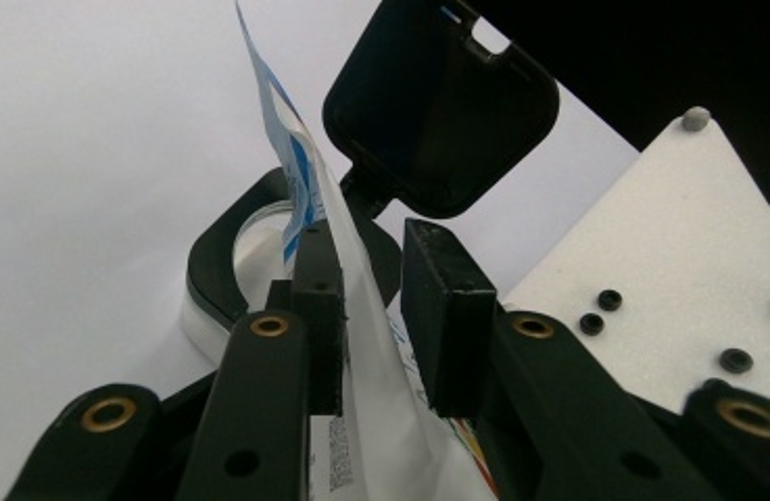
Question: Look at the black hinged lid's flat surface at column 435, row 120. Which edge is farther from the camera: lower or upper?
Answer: lower

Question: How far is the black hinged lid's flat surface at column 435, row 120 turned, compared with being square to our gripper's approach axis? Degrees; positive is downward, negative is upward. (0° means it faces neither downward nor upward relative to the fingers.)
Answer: 20

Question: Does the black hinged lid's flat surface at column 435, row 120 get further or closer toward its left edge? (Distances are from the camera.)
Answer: further

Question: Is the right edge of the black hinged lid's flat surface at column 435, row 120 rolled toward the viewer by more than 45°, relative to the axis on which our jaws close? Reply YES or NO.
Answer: NO

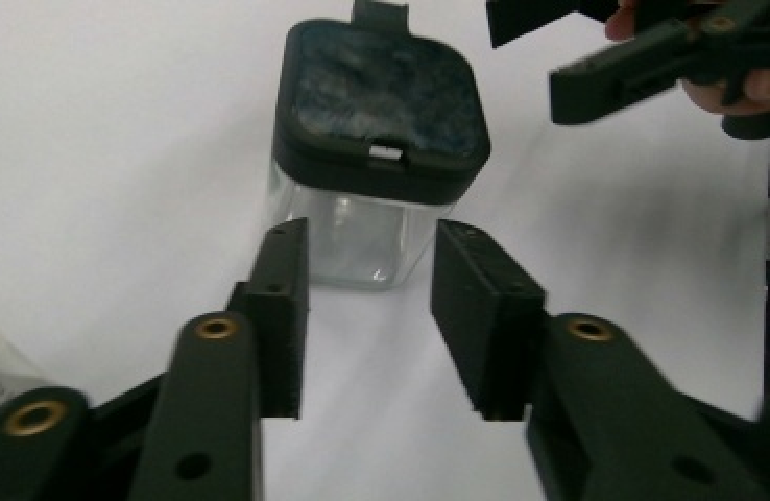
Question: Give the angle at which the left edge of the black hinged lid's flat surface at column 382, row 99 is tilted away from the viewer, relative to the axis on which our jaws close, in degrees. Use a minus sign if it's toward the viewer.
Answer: -10

